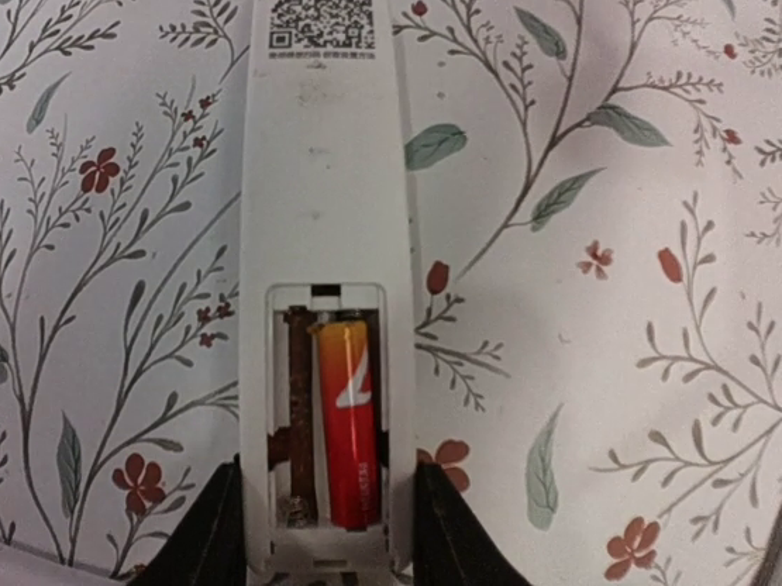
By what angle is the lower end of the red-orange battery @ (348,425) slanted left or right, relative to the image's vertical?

5 deg right

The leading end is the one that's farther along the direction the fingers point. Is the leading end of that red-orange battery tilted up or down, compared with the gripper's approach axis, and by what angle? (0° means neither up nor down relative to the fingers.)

55 deg up

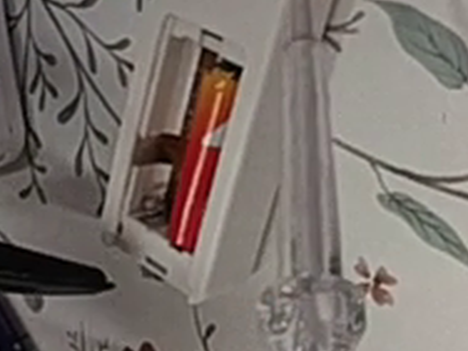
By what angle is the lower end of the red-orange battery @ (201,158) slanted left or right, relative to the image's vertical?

13 deg left

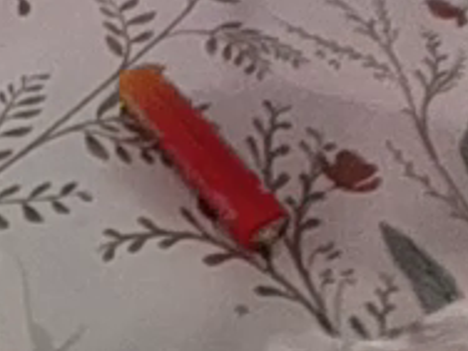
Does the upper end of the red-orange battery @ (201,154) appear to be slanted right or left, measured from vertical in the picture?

left

